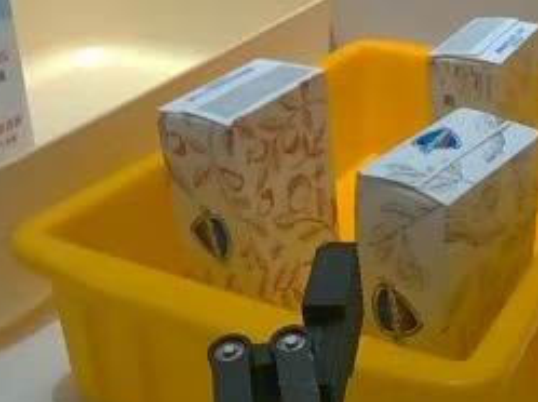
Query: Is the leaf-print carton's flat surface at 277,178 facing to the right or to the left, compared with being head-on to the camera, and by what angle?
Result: right by 54 degrees
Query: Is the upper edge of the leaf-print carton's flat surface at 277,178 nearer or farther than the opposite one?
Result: nearer
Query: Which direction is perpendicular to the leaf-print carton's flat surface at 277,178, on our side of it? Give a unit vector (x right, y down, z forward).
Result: [0.79, 0.20, -0.58]
